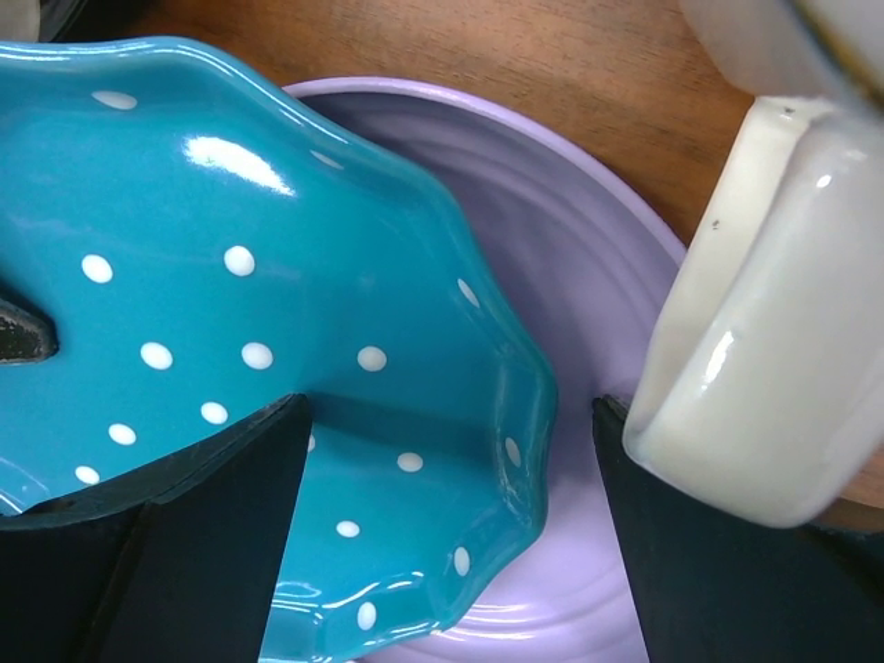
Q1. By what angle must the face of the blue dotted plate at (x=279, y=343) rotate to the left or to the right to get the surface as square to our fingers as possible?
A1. Turn it 4° right

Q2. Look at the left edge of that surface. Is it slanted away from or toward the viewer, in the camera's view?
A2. Away

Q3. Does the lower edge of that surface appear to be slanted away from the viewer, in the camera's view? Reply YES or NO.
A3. YES

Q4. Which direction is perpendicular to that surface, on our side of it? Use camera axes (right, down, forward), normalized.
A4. (-0.09, 0.46, -0.88)

